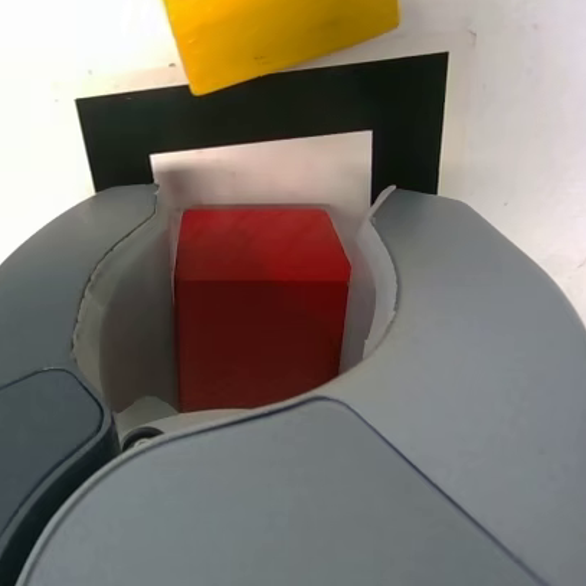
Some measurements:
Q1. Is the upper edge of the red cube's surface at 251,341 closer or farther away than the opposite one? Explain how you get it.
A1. Normal (right, down, forward): x=0.17, y=0.41, z=-0.90
Result: closer

